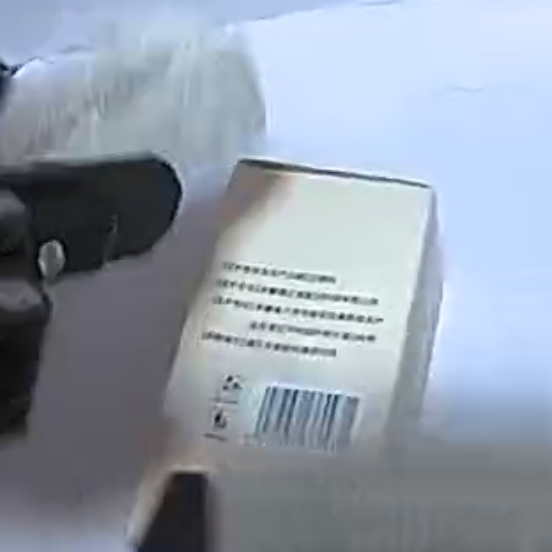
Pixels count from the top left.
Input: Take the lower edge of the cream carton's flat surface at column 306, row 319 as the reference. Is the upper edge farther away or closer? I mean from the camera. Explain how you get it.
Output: Normal (right, down, forward): x=-0.22, y=-0.50, z=-0.84
Result: farther away
